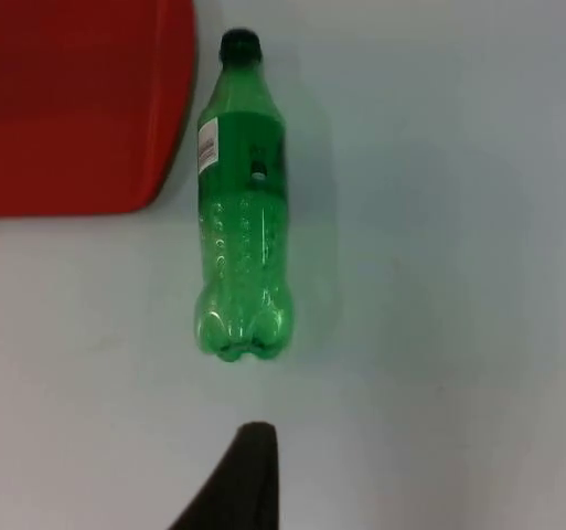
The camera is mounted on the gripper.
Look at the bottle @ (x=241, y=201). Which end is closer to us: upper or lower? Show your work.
Ends: lower (x=244, y=361); upper (x=237, y=29)
Axis, upper to lower (right, down, forward): x=0.04, y=0.94, z=-0.34
Result: Lower.
